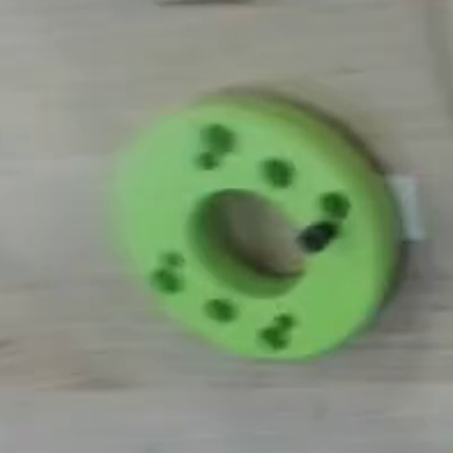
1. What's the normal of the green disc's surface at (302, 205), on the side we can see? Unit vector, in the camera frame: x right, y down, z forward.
(-0.45, 0.38, -0.81)
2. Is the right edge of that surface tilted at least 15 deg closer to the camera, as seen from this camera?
Yes.
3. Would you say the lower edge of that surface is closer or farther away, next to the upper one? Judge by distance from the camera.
Farther away.
